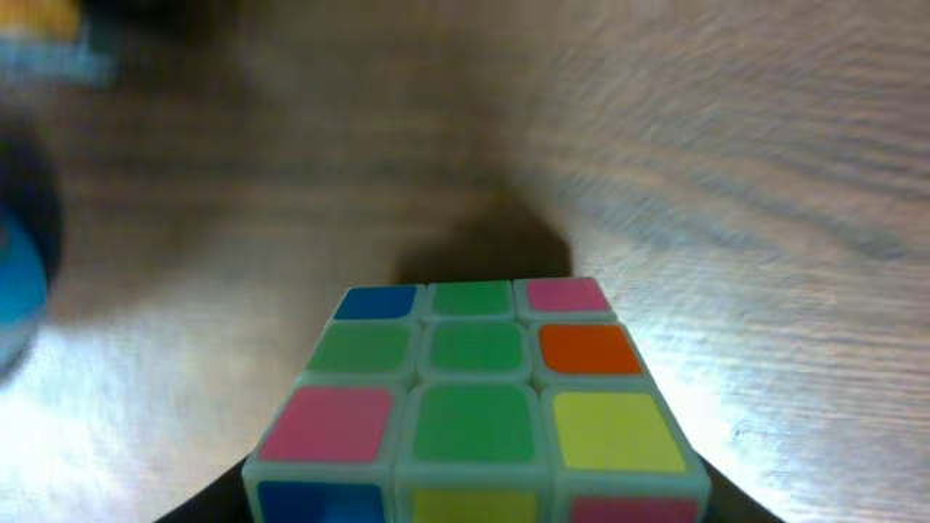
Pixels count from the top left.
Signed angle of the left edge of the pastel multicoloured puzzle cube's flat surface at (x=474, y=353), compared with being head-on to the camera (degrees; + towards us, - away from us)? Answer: -5
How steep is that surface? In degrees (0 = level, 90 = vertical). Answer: 78 degrees
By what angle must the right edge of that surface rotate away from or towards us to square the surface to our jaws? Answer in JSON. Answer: {"turn": "away", "degrees": 4}
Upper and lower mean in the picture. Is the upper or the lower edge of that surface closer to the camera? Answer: The lower edge
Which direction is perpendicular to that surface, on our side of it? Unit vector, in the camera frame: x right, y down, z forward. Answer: (-0.06, -0.91, -0.42)
